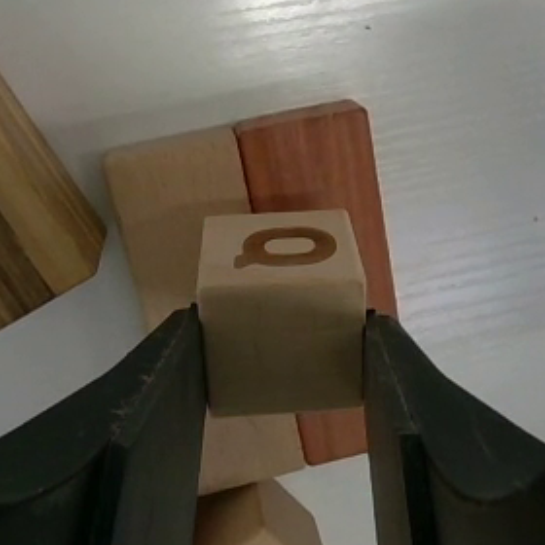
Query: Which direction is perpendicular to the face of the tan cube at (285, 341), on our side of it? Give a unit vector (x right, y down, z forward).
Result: [0.02, 0.47, -0.88]
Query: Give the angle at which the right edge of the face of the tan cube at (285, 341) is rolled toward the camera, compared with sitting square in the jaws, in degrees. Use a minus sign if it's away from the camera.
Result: -4
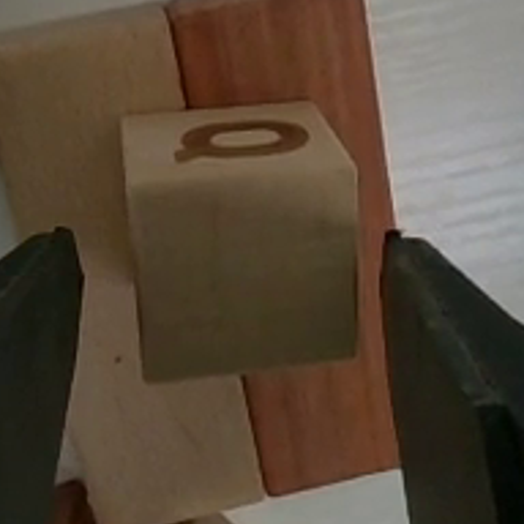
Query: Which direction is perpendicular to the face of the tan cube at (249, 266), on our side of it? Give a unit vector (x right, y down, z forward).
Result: [0.15, 0.41, -0.90]
